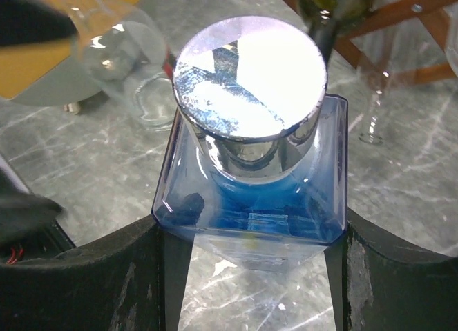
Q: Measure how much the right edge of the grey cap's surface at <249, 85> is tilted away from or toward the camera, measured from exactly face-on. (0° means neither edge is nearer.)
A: toward the camera by 4°
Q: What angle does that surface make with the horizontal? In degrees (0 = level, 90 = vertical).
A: 4°
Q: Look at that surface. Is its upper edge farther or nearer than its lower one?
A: farther
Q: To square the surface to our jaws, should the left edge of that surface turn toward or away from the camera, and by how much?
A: 0°
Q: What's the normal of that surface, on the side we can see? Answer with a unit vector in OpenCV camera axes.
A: x=-0.13, y=-0.30, z=-0.94
